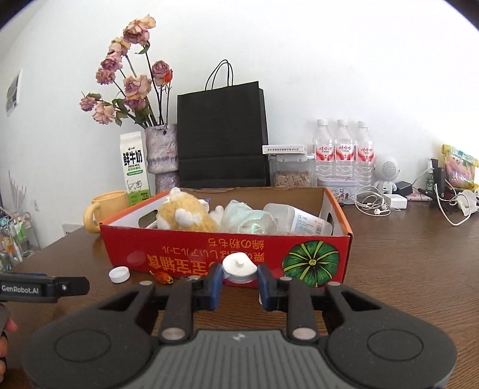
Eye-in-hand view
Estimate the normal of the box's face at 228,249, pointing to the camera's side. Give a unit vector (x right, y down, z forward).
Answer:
x=-0.25, y=0.29, z=-0.93
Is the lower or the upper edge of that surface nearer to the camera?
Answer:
The upper edge
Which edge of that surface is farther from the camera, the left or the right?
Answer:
The left edge
